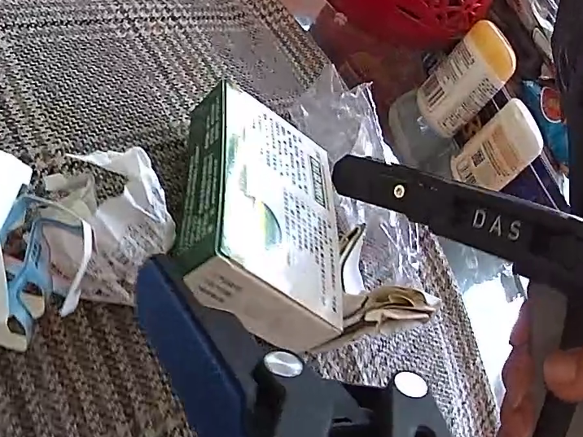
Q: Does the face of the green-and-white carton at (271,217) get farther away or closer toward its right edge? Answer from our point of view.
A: Farther away
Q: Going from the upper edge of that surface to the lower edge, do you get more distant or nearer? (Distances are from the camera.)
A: Nearer
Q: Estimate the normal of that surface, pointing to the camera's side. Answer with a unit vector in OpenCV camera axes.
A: x=0.72, y=-0.50, z=-0.48
